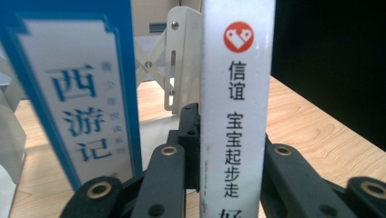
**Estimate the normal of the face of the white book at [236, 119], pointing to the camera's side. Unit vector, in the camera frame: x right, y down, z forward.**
x=-0.03, y=0.22, z=-0.97

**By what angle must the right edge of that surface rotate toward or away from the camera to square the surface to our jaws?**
Turn it away from the camera by 2 degrees

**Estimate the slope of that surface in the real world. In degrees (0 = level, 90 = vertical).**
65 degrees

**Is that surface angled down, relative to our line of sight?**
Yes

